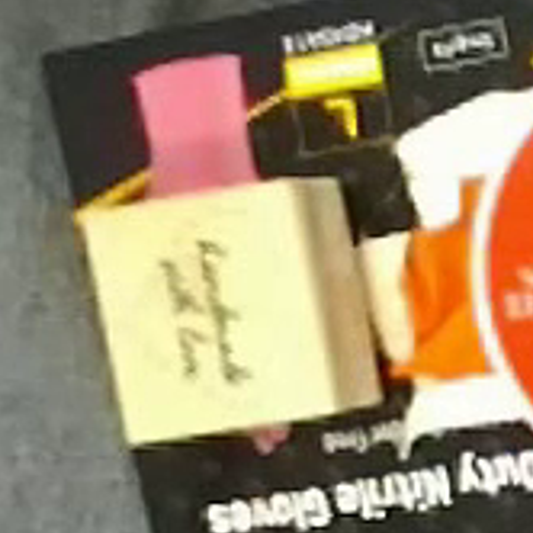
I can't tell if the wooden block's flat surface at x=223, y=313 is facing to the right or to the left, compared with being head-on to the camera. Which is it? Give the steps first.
Normal (right, down, forward): (-0.50, 0.02, -0.86)
Result: To the left.
